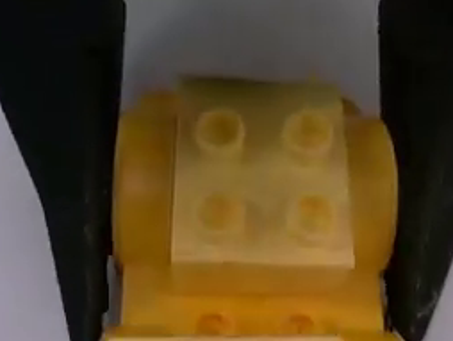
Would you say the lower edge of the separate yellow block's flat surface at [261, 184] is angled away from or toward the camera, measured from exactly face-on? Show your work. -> Normal (right, down, forward): x=0.02, y=-0.38, z=-0.92
Result: toward the camera
